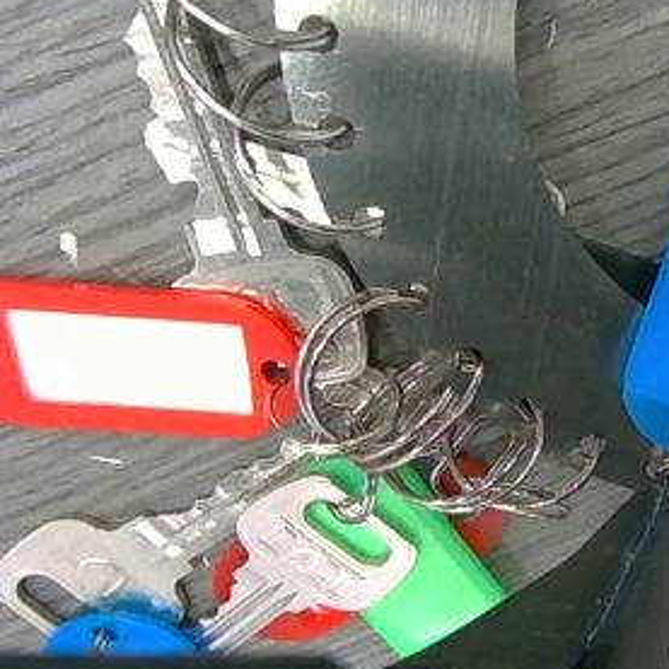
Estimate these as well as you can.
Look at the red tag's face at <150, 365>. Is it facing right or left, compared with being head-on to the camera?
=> Left
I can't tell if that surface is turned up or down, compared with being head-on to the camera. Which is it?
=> Down
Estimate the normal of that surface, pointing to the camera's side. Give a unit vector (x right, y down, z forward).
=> x=-0.19, y=0.41, z=-0.89
